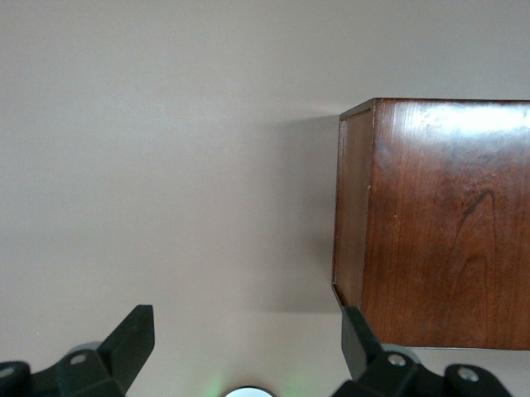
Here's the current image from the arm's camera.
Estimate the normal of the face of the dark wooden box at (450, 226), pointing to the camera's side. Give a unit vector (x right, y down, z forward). (-0.02, 0.15, -0.99)
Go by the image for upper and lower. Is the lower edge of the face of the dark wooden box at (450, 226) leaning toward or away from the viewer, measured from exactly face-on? away from the viewer
